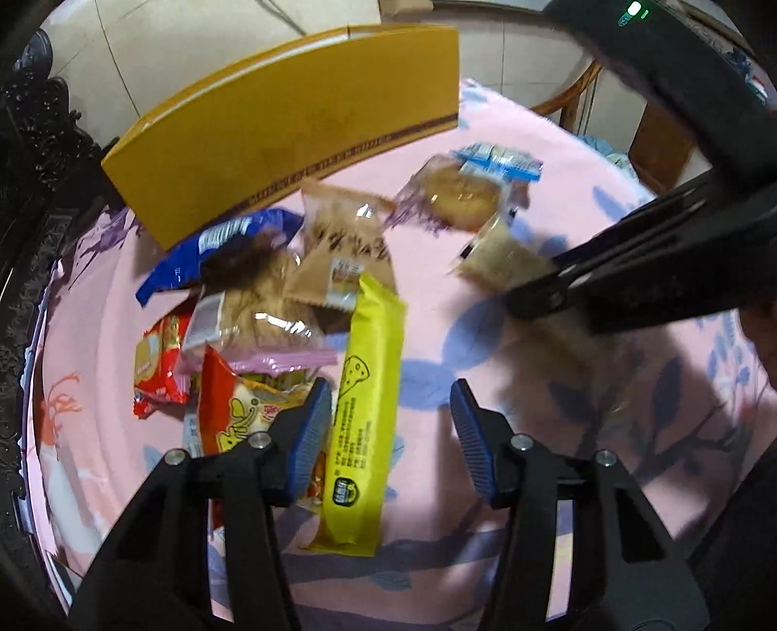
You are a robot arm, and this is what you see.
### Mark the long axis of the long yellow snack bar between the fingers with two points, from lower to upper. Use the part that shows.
column 347, row 555 and column 383, row 275

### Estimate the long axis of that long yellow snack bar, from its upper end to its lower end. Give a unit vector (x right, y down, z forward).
(-0.10, 0.86, -0.49)

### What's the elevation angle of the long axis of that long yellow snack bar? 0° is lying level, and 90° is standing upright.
1°.

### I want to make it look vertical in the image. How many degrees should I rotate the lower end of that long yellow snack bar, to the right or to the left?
Turn it to the right by 7°.

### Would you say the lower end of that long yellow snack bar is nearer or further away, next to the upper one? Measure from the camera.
Nearer.

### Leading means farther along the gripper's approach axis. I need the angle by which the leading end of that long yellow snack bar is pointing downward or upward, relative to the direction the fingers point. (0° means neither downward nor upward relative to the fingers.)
Upward by 44°.

